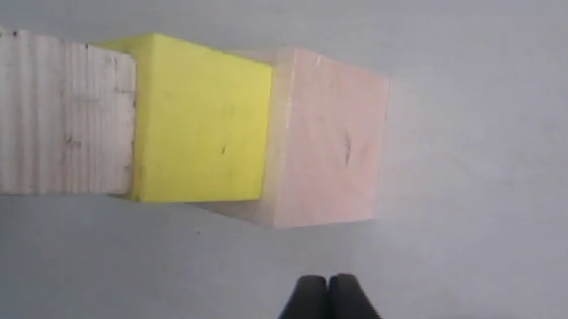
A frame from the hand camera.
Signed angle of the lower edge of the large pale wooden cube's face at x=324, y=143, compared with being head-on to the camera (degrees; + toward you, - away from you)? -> -9
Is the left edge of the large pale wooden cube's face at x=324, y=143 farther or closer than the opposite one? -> Closer.
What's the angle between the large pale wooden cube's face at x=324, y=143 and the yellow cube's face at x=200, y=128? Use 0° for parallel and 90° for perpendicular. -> 1°.
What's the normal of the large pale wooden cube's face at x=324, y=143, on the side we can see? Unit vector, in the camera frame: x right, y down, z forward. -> [0.72, 0.12, -0.68]
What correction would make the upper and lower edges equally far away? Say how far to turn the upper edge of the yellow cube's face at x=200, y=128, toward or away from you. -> Turn it 5° away from me.
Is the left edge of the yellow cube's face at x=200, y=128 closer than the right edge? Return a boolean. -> True
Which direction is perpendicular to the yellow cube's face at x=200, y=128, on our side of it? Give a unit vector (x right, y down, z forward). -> [0.71, 0.12, -0.70]
